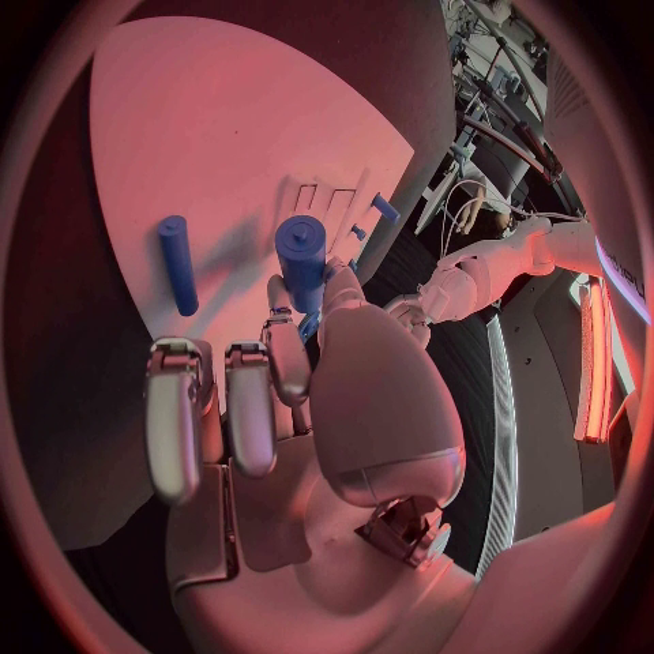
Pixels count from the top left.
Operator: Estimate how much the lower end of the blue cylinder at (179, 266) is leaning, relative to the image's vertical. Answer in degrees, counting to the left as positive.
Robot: -11
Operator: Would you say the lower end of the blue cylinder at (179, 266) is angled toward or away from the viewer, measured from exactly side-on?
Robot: away
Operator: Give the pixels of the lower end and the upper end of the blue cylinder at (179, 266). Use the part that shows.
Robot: (190, 315) and (171, 215)
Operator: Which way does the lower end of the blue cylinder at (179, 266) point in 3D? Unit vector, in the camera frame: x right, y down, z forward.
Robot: [-0.32, 0.61, 0.72]
